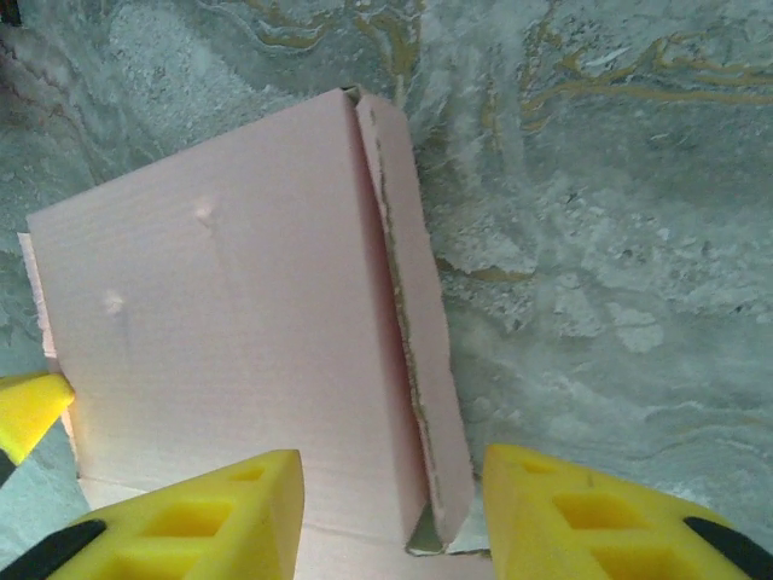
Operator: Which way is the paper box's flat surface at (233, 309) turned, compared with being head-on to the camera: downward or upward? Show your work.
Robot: Normal (right, down, forward): [-0.51, 0.11, -0.85]
Result: down
